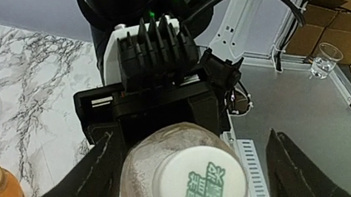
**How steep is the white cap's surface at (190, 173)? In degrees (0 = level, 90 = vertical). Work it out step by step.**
Normal (right, down, forward): [-0.07, -0.54, -0.84]
Up: [0.21, -0.67, -0.71]
Result: 20°

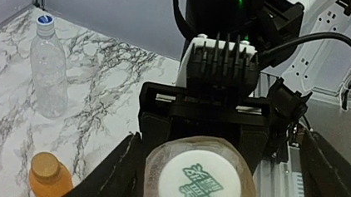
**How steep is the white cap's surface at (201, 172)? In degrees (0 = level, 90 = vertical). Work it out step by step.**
Normal (right, down, forward): [0.02, -0.59, -0.81]
Up: [0.20, -0.68, -0.70]
Result: 13°

